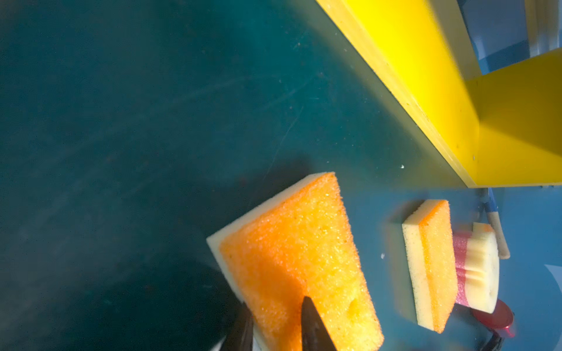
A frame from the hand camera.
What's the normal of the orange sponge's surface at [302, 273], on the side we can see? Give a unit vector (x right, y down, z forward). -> x=0.51, y=-0.11, z=-0.85
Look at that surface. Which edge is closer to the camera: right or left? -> Left.
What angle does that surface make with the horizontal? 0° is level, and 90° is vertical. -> 6 degrees.
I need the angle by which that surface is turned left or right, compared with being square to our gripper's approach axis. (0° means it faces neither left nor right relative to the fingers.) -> 32 degrees right.
